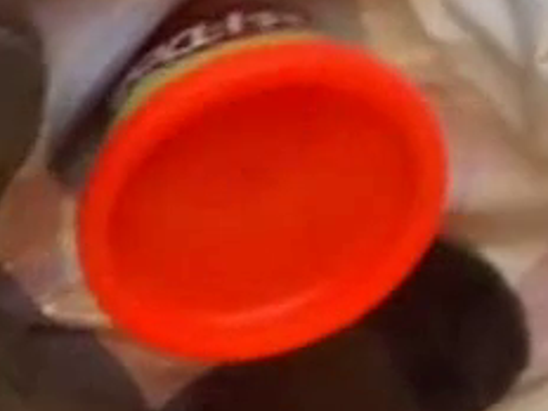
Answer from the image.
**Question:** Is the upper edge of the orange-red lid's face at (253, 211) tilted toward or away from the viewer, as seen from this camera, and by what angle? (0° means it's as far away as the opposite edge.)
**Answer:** 19 degrees toward.

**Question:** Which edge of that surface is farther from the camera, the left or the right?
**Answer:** Right.

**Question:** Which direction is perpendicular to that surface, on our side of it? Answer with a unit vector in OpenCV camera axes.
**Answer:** (0.17, 0.31, -0.93)

